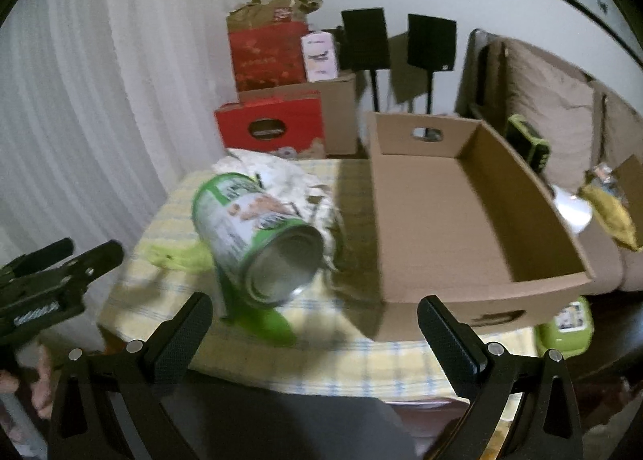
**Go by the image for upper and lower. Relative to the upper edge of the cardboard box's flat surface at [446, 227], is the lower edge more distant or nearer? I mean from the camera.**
Nearer.

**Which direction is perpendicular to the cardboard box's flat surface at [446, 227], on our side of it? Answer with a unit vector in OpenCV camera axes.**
(-0.10, -0.70, -0.71)

